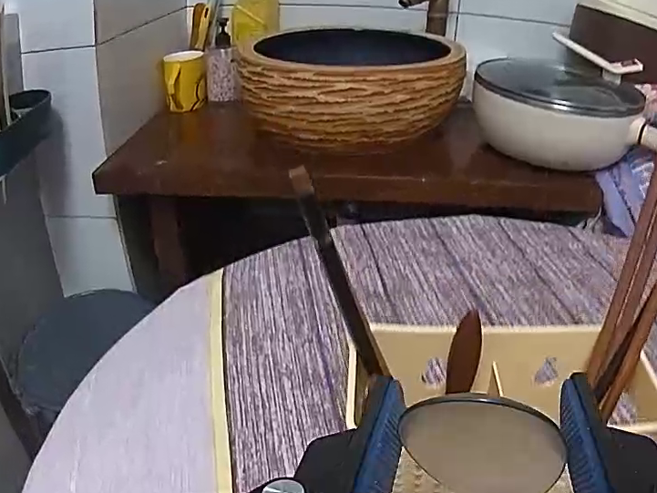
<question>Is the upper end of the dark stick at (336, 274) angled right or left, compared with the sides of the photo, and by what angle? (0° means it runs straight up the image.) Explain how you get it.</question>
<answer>Ends: upper (296, 167); lower (380, 380)
Result: left by 22°</answer>
